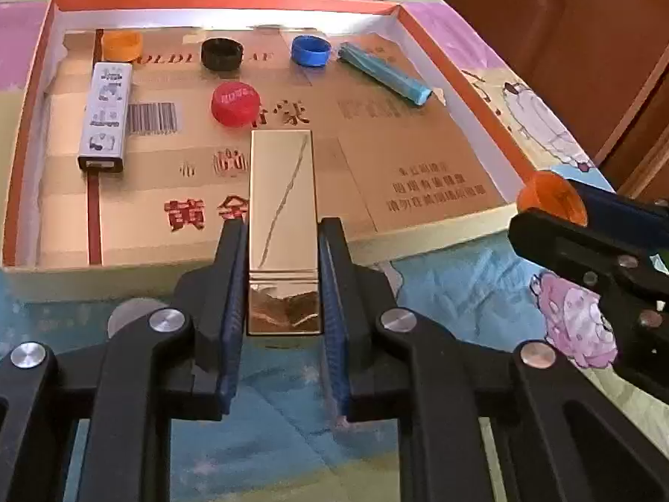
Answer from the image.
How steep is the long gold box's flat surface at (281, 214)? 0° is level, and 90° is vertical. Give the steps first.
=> Normal (right, down, forward): [0.11, -0.33, -0.94]
Up: [0.28, -0.54, -0.80]
Result: 17 degrees
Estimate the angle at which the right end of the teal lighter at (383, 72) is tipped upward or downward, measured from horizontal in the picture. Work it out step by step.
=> Ends: right (427, 99); left (339, 47)
Result: downward by 31 degrees
